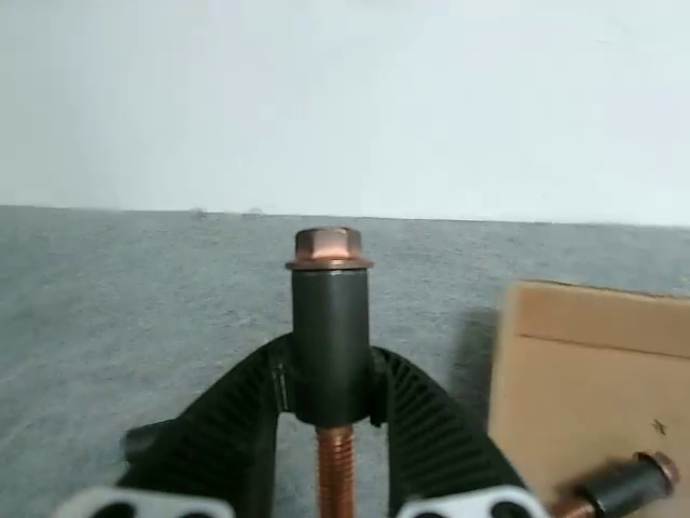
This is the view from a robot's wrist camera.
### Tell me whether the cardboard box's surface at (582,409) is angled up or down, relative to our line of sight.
Up.

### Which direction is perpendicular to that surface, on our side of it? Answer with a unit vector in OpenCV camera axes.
[-0.06, -0.85, -0.53]

